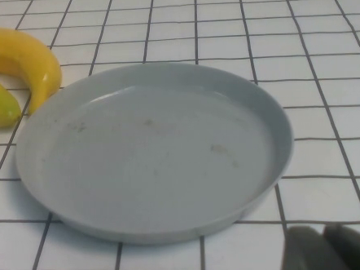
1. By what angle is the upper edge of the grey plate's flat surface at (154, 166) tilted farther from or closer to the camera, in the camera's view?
48° farther
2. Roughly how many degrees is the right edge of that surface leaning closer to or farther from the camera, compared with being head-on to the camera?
6° closer
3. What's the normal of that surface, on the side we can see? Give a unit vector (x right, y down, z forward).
(-0.04, -0.78, -0.62)
